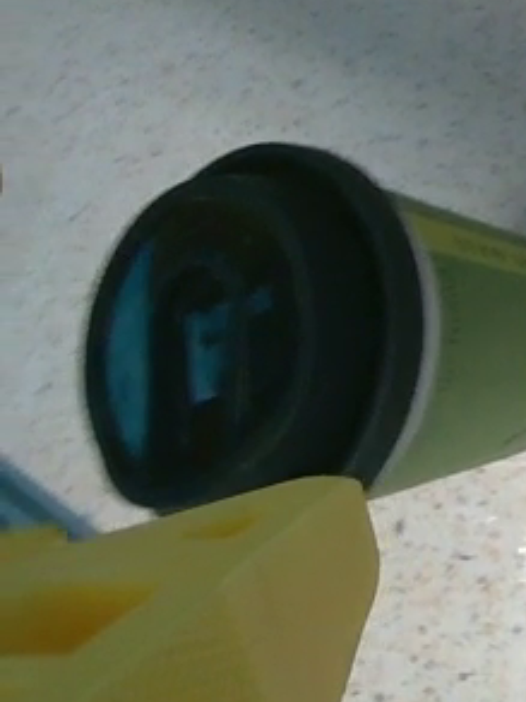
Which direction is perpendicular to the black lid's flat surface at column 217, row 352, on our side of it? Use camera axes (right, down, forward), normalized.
(-0.73, -0.06, -0.68)

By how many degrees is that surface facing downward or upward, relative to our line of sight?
5° up

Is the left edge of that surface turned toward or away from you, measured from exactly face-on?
away

